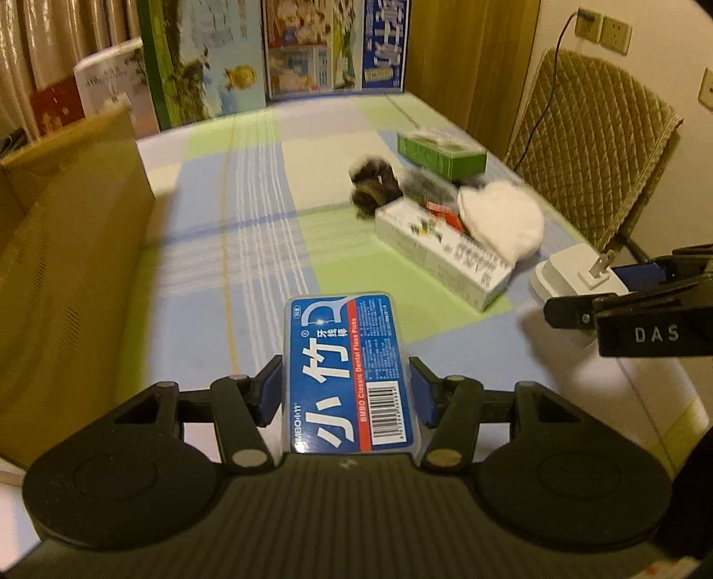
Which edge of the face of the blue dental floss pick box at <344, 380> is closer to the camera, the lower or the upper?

Lower.

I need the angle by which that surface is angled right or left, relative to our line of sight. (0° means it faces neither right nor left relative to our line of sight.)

1° left.

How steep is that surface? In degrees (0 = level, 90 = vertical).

2°.

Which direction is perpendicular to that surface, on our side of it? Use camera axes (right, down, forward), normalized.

[0.01, -0.65, -0.76]

